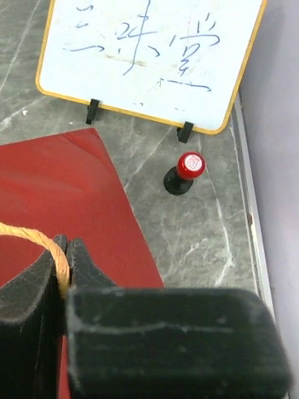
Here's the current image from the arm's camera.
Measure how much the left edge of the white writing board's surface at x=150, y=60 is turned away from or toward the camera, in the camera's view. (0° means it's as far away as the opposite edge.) 5 degrees toward the camera
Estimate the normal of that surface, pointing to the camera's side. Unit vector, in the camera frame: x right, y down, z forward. x=0.10, y=0.20, z=-0.97
